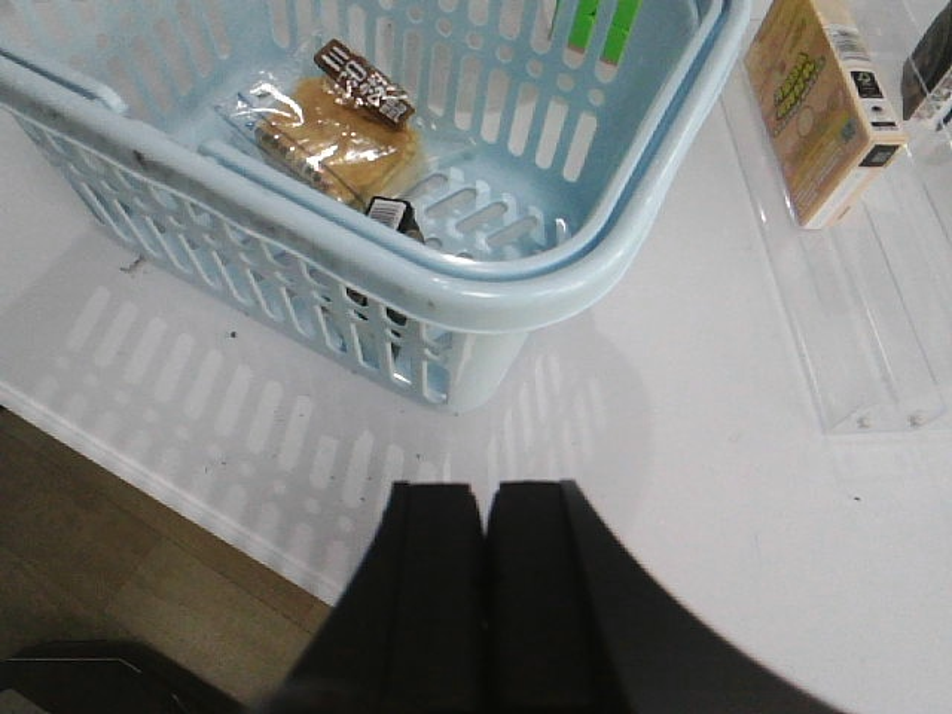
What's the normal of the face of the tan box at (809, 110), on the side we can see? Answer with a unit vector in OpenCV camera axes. [-0.99, 0.02, -0.14]
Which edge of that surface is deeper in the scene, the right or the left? The left edge.
